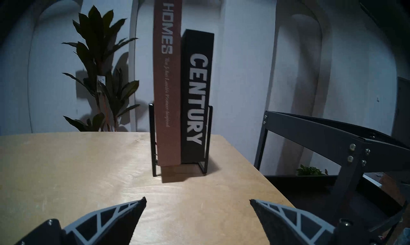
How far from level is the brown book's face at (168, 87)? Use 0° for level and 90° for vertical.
89°
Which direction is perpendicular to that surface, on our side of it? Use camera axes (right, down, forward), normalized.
[0.32, 0.17, -0.93]
